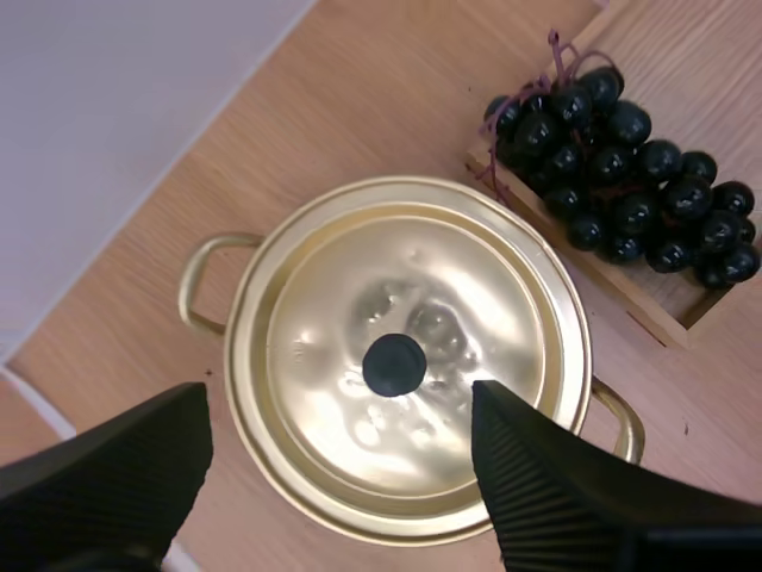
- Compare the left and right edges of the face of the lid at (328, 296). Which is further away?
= the left edge
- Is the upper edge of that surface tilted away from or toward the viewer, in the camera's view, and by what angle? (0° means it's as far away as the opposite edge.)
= 1° away from the viewer
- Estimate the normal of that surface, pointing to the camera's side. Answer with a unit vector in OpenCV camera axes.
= (-0.17, -0.03, -0.99)
